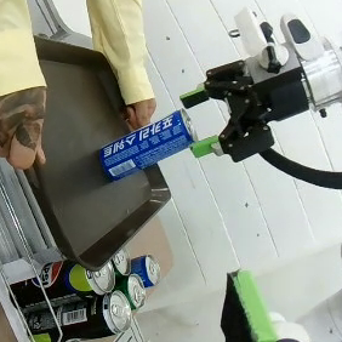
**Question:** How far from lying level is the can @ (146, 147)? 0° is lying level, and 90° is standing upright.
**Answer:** 88°

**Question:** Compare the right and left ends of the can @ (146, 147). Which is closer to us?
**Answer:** The right end

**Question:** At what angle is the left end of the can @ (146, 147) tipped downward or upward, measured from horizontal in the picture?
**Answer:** Downward by 24°

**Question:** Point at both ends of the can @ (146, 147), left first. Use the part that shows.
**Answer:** (101, 167) and (192, 126)

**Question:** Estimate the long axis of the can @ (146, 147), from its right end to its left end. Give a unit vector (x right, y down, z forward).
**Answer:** x=-0.89, y=0.37, z=0.25

